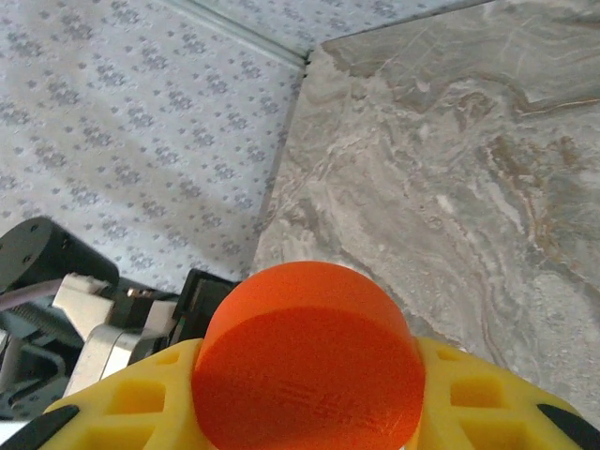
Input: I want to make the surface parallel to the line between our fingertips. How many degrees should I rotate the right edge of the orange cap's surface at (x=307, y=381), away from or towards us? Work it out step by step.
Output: Normal (right, down, forward): [0.00, 0.32, -0.95]
Line between the fingertips: [1.00, -0.02, -0.01]
Result: 0 degrees
